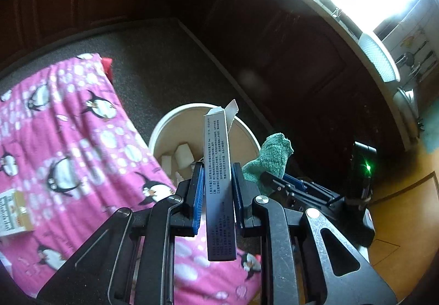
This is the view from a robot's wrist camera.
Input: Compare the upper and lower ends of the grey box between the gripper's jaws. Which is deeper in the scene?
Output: upper
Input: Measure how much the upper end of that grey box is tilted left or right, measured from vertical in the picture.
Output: left by 2°
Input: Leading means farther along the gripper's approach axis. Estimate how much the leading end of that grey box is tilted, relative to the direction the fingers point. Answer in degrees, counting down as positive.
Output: -42
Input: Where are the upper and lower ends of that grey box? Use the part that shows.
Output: <215, 107> and <222, 261>
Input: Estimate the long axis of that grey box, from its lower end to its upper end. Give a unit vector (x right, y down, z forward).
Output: x=-0.04, y=-0.91, z=0.41
